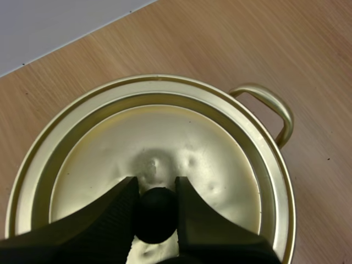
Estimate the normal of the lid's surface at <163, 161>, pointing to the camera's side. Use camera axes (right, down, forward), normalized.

x=0.03, y=-0.14, z=-0.99

